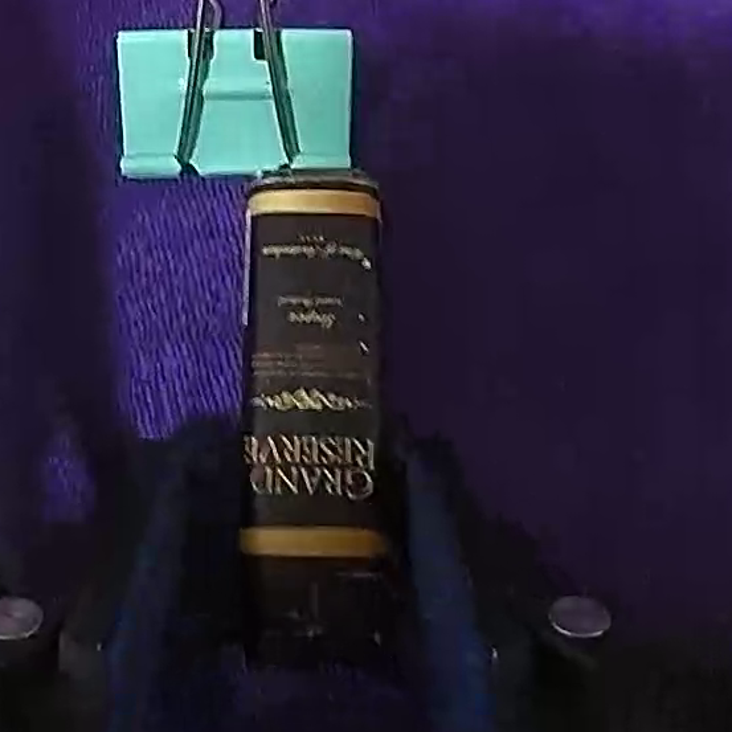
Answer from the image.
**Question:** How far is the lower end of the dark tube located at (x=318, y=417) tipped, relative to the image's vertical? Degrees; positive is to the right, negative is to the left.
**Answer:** 0

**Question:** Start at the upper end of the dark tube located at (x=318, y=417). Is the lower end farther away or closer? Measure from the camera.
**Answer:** closer

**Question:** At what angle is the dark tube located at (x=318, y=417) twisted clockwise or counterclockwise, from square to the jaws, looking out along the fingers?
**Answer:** 0 degrees

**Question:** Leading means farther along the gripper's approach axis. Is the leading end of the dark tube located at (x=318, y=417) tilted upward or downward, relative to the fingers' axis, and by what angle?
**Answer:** up by 52 degrees

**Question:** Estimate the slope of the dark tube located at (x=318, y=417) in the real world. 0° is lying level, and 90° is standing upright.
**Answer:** 1 degree

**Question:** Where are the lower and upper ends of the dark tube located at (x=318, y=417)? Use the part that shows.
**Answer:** (x=319, y=662) and (x=315, y=171)

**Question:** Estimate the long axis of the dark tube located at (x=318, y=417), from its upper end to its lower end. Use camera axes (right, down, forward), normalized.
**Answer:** [0.03, 0.96, -0.26]

